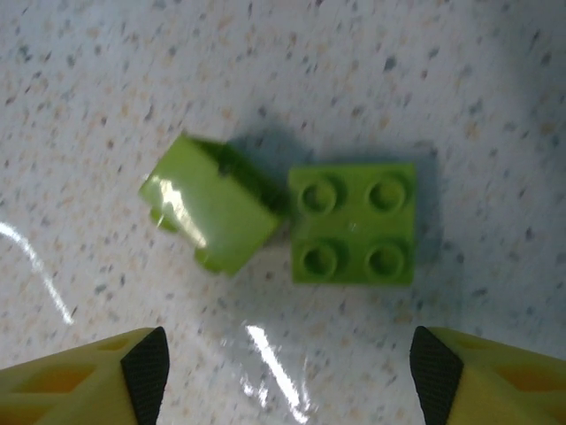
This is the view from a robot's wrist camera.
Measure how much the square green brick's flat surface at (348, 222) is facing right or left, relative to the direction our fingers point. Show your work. Normal (right, down, forward): [-0.17, 0.11, -0.98]
Fingers: [0.01, -0.43, 0.90]
Result: left by 10 deg
